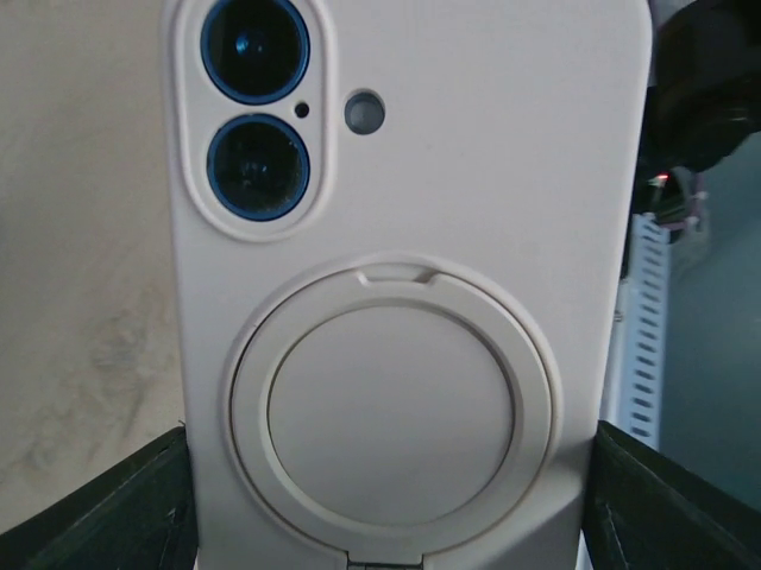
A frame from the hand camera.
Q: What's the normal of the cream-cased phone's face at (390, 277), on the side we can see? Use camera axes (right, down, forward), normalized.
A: x=-0.02, y=0.21, z=-0.98
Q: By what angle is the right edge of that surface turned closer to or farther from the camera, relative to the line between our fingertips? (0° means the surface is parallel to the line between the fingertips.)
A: 0°
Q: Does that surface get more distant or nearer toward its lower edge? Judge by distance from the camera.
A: More distant
